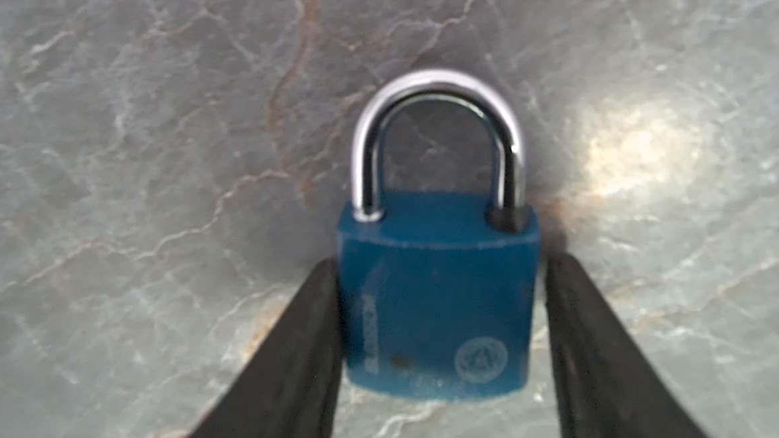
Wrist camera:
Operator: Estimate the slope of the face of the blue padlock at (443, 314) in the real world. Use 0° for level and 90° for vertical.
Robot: 3°
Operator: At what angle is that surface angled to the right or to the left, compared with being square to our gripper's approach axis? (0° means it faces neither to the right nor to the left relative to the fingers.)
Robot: 1° to the left
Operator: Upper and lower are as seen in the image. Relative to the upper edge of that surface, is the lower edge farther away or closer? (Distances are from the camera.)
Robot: farther away
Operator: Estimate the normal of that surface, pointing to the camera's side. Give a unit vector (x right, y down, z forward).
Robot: [-0.09, 0.58, -0.81]
